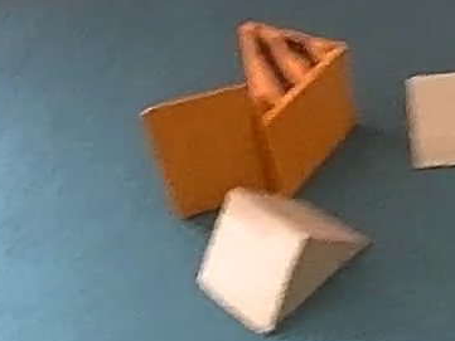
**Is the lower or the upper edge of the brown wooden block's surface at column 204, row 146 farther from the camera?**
the lower edge

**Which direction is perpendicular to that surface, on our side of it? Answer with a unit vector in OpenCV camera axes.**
x=0.06, y=0.62, z=-0.78

